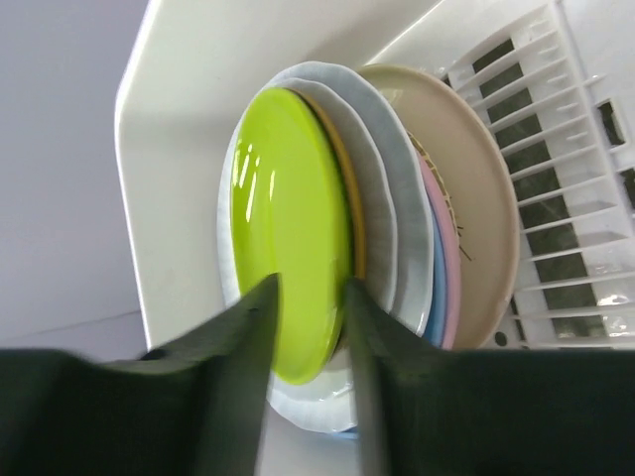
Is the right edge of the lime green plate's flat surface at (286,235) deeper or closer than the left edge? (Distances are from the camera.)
Closer.
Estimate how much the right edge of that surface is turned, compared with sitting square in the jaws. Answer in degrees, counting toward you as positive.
55
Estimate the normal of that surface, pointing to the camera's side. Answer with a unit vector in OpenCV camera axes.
(-0.84, 0.07, -0.54)
